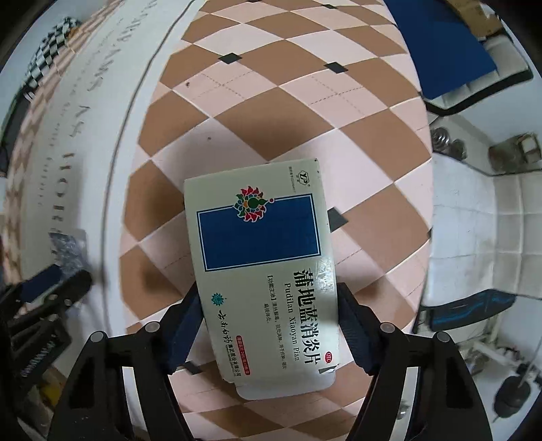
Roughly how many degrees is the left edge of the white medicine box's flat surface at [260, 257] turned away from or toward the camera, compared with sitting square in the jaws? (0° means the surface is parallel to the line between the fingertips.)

1° toward

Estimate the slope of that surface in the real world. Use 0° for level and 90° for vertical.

3°

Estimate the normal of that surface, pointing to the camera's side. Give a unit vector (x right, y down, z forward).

(0.02, -0.09, -1.00)

